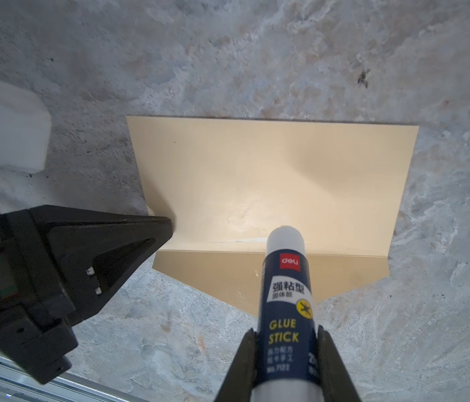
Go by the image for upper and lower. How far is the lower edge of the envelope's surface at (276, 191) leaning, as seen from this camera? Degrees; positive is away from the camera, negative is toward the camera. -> 17
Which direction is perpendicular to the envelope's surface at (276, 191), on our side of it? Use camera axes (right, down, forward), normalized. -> (-0.22, 0.34, -0.92)
